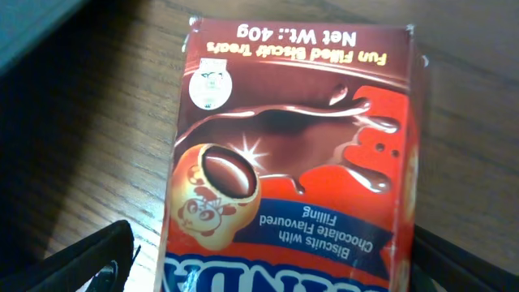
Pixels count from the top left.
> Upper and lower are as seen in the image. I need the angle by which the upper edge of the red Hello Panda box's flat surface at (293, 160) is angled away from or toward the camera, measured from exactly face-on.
1° away
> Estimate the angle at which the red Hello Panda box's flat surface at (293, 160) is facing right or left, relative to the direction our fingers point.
6° left
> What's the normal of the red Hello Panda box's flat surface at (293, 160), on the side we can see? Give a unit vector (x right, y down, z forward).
x=-0.09, y=-0.06, z=-0.99
